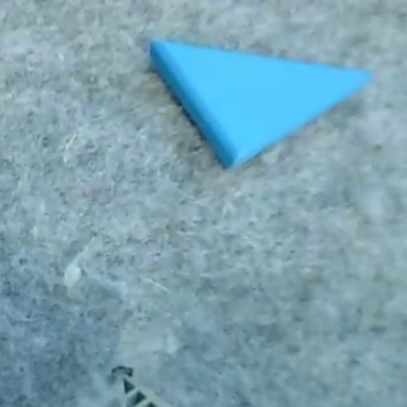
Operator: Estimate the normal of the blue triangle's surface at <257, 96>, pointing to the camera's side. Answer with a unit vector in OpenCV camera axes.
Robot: (0.22, -0.30, -0.93)
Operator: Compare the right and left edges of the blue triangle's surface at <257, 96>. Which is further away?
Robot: Right
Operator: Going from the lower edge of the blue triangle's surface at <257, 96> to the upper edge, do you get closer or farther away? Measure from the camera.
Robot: Farther away
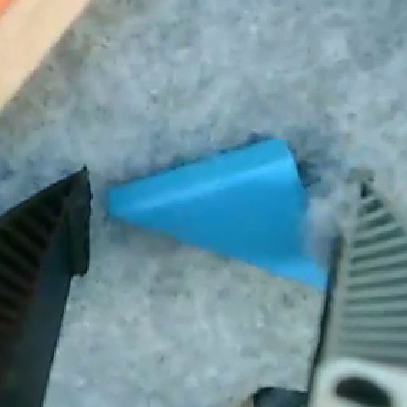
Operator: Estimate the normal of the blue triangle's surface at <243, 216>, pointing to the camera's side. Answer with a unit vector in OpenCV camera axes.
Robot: (0.07, 0.60, -0.80)
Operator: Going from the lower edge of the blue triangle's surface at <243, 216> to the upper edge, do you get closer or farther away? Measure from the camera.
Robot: Closer
